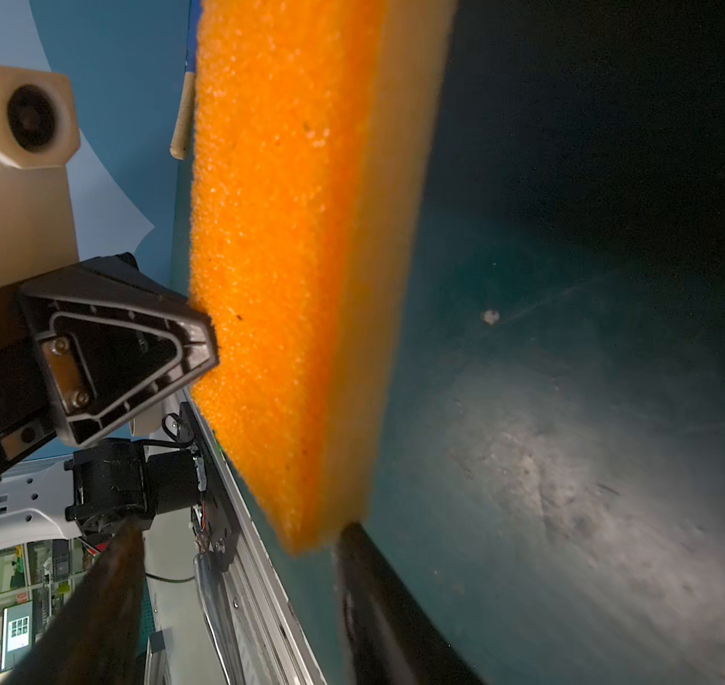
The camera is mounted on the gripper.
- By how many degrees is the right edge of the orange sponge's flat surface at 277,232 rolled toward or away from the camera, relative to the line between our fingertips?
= toward the camera by 60 deg
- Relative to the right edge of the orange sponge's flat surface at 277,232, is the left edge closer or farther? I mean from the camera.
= farther
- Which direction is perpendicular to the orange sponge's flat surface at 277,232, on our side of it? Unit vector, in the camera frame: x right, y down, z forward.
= [-0.66, 0.17, -0.73]
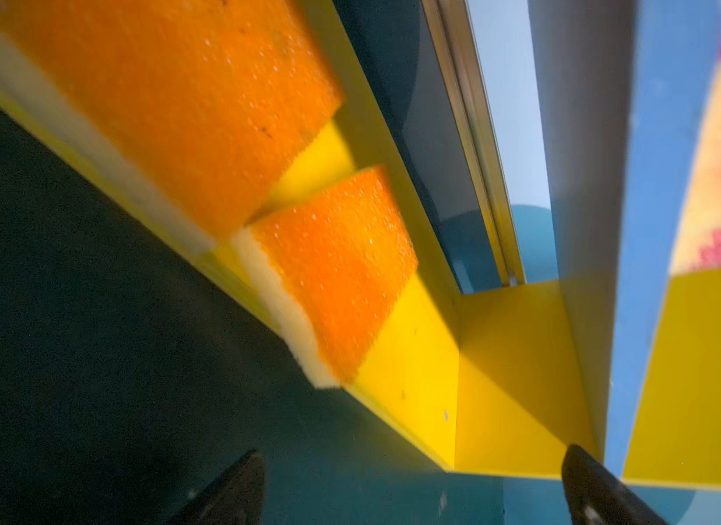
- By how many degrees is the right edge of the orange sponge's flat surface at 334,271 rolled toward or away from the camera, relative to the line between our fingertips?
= away from the camera by 63 deg
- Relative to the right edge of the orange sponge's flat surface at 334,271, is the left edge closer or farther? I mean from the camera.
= closer
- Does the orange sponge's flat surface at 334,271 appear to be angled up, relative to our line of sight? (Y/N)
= Y
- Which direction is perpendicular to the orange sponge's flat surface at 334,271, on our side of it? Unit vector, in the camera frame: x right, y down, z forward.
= [0.81, -0.20, -0.55]
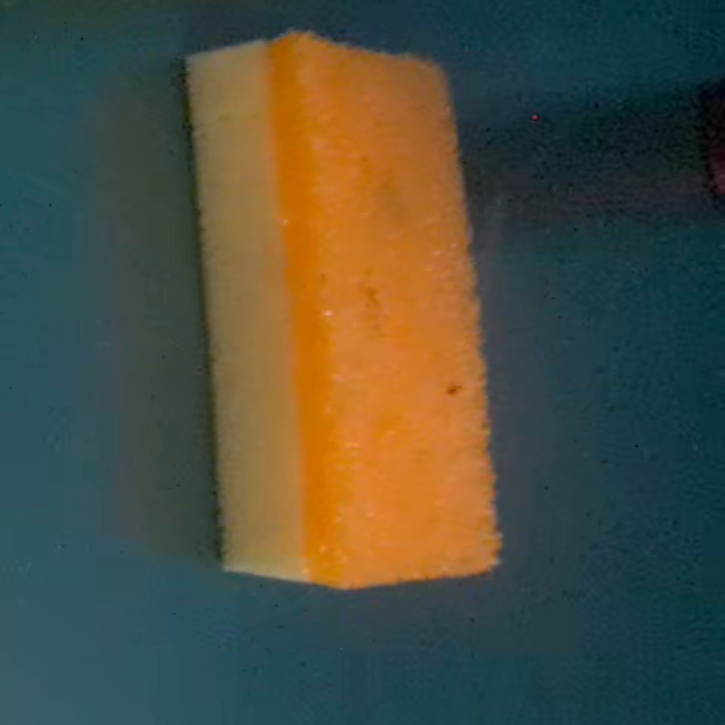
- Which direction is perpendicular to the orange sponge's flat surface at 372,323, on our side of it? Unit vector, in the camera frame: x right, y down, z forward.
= [0.93, -0.02, -0.37]
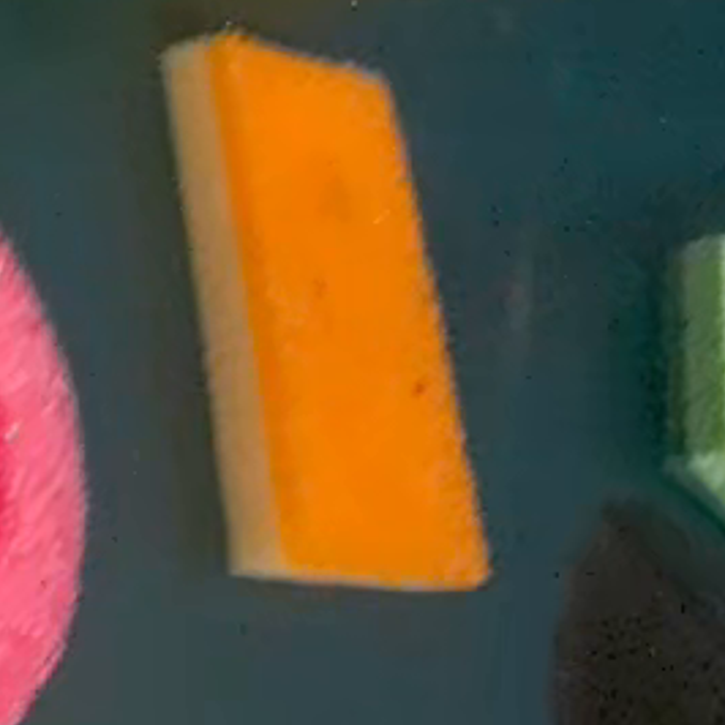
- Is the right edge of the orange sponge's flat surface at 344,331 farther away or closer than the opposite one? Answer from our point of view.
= farther away
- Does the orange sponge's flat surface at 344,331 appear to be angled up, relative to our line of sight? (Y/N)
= Y
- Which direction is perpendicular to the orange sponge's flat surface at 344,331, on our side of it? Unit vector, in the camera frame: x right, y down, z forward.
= [0.79, -0.18, -0.59]
